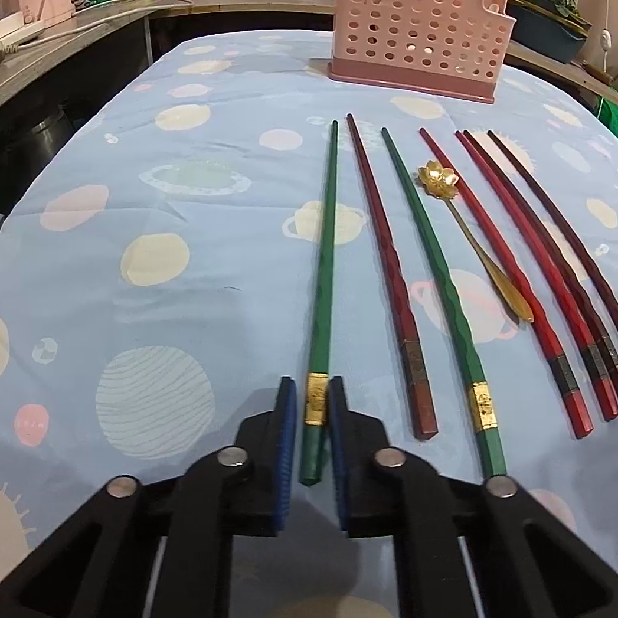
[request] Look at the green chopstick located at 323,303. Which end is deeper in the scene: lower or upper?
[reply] Upper.
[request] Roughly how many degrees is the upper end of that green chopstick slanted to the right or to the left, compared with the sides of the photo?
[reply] 4° right.
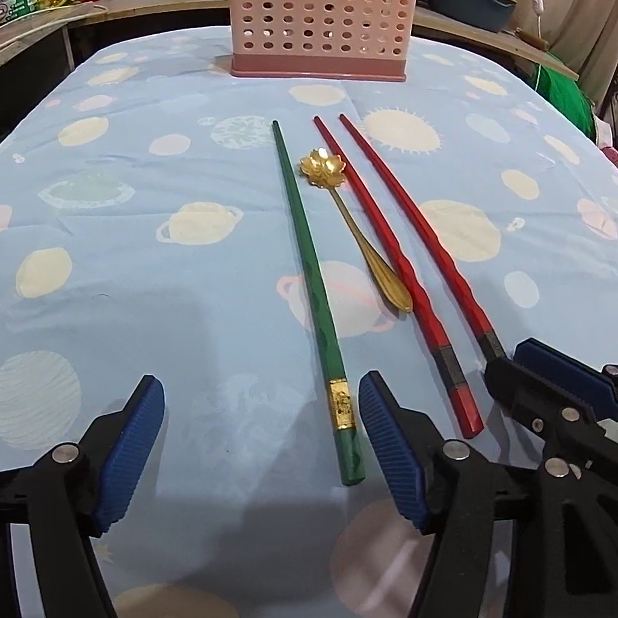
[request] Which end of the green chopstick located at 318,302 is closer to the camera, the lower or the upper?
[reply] Lower.
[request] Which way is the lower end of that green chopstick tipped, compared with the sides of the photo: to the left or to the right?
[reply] Right.
